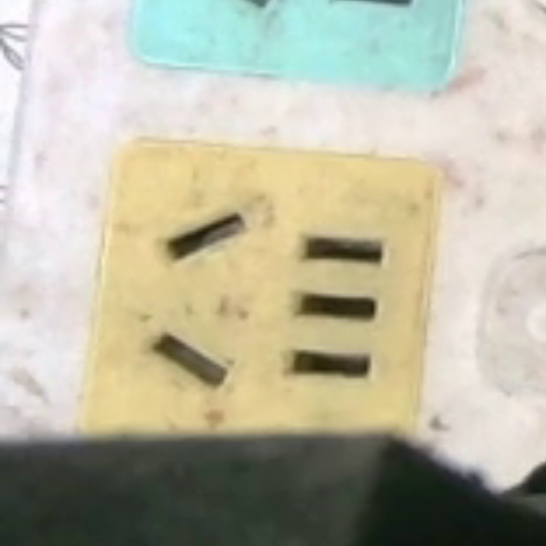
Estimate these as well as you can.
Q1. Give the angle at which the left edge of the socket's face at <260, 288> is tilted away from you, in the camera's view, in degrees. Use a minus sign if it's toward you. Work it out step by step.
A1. Normal (right, down, forward): x=-0.37, y=0.11, z=-0.92
Result: 22

